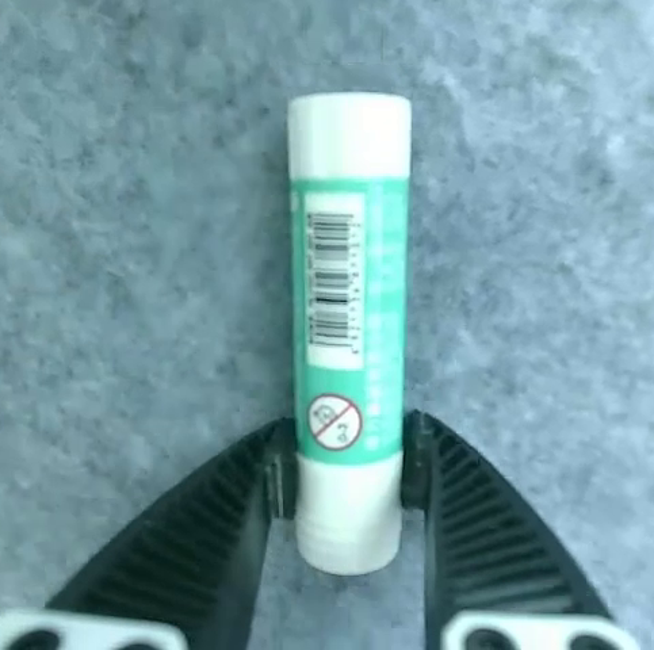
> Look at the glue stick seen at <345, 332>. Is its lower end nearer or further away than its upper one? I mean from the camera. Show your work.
Ends: lower <345, 574>; upper <346, 92>
Axis, upper to lower (right, down, forward): (0.00, 0.97, 0.23)
Result: further away
